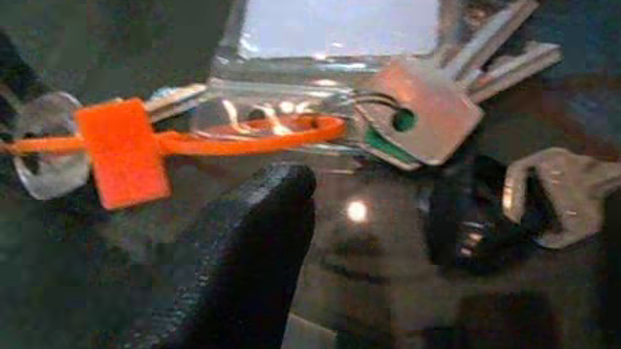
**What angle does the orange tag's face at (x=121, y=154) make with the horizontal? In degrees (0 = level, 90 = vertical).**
29 degrees

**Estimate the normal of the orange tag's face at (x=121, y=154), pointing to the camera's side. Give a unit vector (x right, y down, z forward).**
[0.03, 0.08, -1.00]

